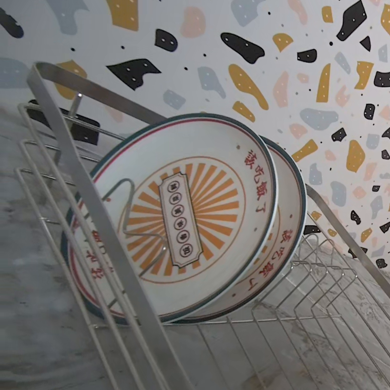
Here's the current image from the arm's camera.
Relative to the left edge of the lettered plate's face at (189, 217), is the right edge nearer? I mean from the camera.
yes
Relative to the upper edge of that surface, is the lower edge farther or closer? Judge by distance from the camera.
closer
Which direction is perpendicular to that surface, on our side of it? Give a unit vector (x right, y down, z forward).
(-0.61, -0.48, -0.62)
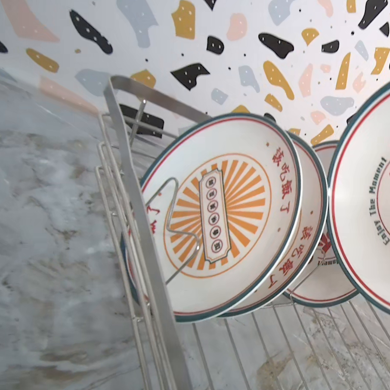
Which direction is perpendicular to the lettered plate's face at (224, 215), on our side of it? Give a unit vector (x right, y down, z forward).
(-0.68, -0.43, -0.59)
